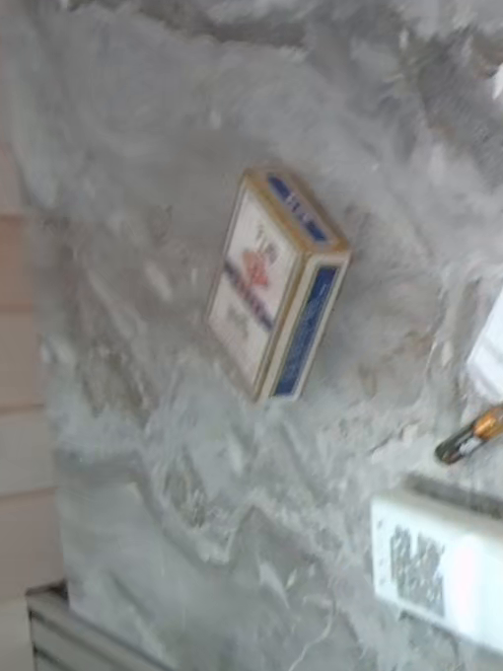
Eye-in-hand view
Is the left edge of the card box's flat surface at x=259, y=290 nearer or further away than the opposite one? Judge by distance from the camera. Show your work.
Normal (right, down, forward): (-0.91, 0.07, -0.41)
Result: Further away.
